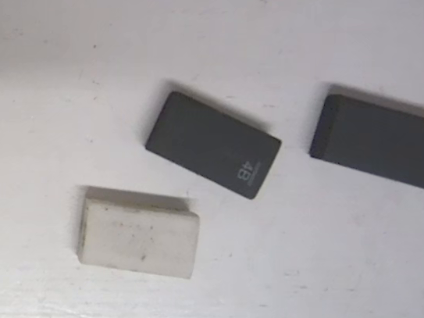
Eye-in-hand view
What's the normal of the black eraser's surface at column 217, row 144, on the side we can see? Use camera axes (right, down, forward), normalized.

(0.37, 0.12, -0.92)

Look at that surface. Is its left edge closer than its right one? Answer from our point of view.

Yes.

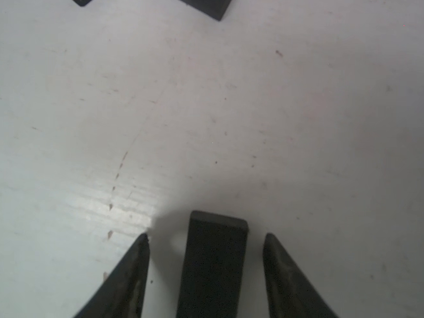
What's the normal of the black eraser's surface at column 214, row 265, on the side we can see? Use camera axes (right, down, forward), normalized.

(-0.02, 0.12, -0.99)

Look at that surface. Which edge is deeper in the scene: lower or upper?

The lower edge.

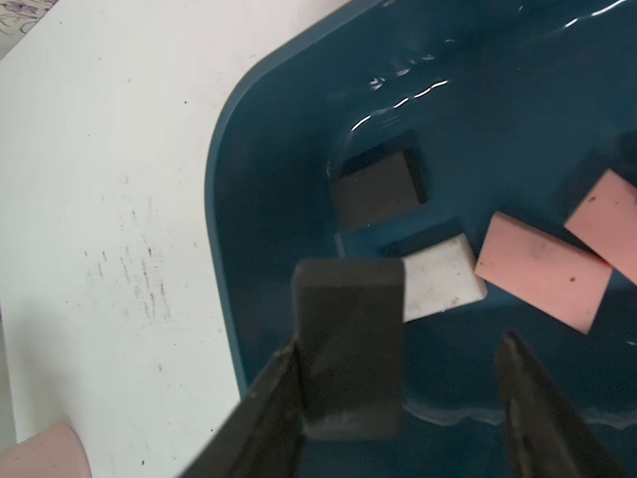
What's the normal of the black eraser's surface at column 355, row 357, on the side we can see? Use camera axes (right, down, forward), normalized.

(-0.23, 0.36, -0.90)

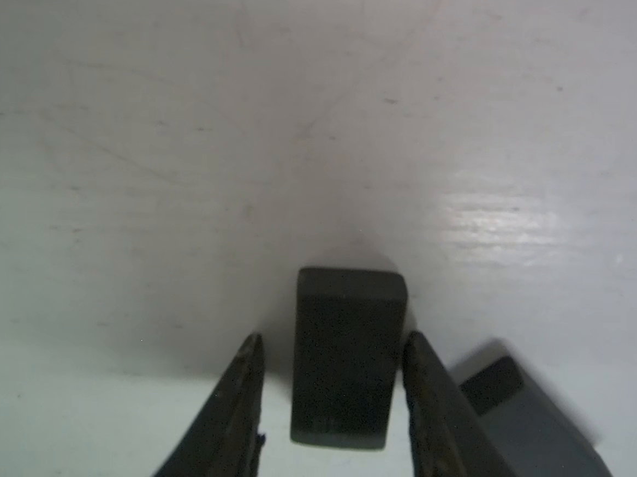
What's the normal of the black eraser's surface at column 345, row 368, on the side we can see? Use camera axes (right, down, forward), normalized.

(-0.06, 0.49, -0.87)

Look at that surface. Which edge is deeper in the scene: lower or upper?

The lower edge.

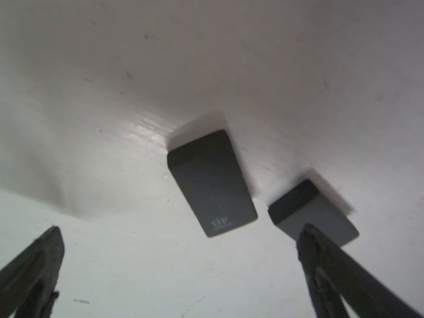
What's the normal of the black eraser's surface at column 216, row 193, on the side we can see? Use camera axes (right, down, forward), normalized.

(0.21, 0.61, -0.77)

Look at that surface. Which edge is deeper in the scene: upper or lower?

The lower edge.

